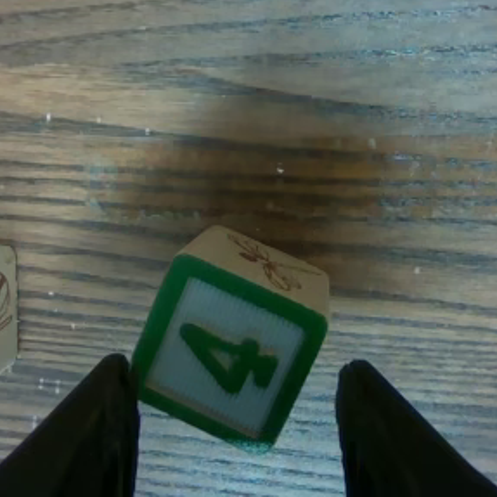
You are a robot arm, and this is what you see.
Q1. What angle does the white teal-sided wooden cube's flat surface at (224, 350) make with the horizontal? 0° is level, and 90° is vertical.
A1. 13°.

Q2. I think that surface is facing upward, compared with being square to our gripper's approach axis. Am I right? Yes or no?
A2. Yes.

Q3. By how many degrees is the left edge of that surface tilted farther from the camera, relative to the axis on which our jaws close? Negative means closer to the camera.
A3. -2

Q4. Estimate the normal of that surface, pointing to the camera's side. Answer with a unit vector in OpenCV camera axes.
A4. (0.02, 0.03, -1.00)

